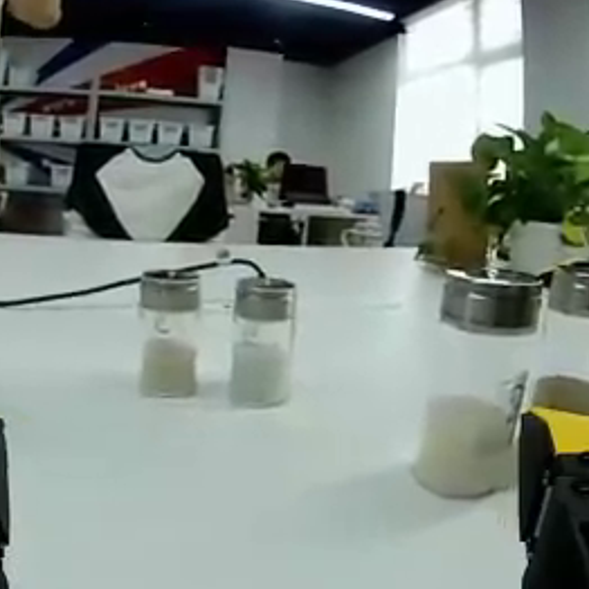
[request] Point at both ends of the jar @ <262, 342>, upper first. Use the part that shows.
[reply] <265, 277> and <260, 406>
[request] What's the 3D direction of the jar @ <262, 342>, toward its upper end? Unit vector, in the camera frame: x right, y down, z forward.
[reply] x=0.05, y=-0.98, z=-0.21
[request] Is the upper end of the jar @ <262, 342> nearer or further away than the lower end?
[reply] Nearer.
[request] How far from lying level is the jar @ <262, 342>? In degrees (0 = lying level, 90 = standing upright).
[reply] 88 degrees.
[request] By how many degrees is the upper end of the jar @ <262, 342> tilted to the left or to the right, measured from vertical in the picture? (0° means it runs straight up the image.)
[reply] 2 degrees right.
